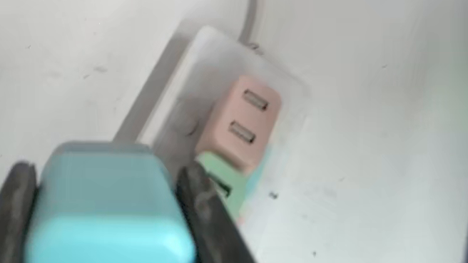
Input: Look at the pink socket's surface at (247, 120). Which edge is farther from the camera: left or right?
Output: Right
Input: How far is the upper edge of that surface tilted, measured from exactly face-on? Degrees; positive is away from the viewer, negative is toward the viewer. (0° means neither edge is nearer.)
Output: 19
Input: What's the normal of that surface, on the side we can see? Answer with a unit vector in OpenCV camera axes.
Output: [0.29, -0.29, -0.91]
